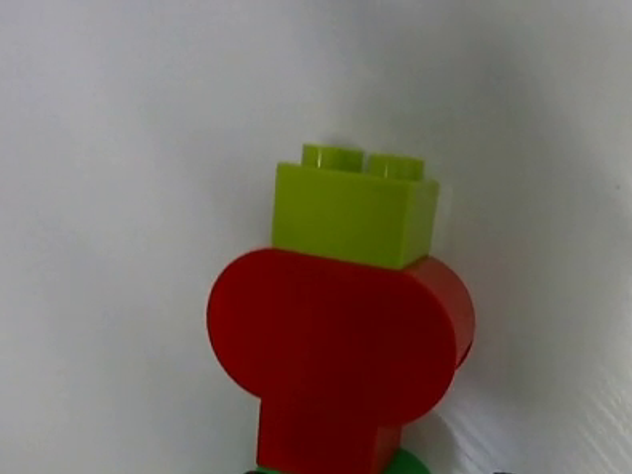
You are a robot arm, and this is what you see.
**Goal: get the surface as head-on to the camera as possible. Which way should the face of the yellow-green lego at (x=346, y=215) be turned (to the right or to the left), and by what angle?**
turn it right by 18°

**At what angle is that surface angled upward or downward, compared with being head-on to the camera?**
down by 3°

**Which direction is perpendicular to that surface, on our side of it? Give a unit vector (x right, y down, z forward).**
[-0.35, 0.08, -0.93]

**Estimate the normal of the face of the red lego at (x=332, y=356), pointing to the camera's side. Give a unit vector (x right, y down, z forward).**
[-0.36, 0.09, -0.93]

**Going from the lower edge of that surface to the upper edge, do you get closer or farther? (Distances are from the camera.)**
closer

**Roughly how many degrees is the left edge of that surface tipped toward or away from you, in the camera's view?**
away by 21°

